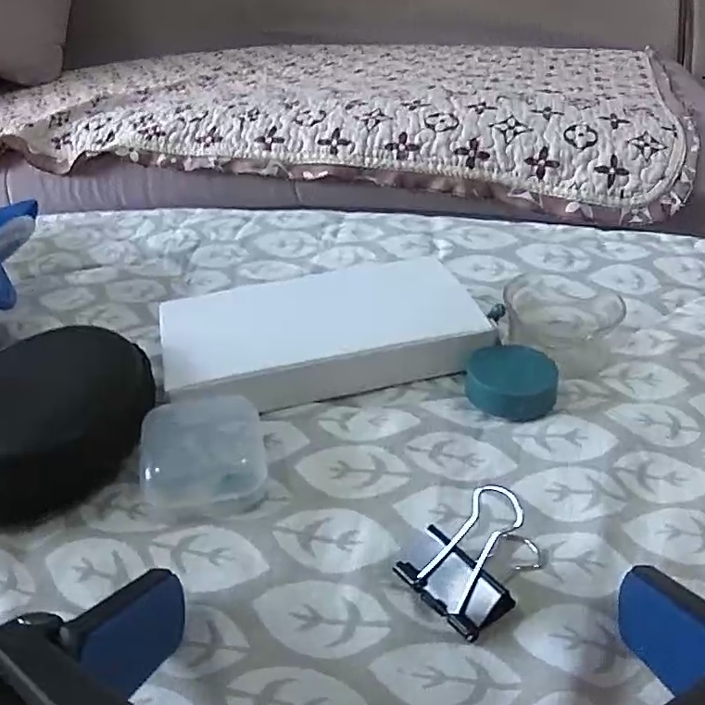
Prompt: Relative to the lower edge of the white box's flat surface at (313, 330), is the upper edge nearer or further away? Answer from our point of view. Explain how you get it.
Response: Normal (right, down, forward): x=-0.06, y=-0.83, z=-0.55
Result: Further away

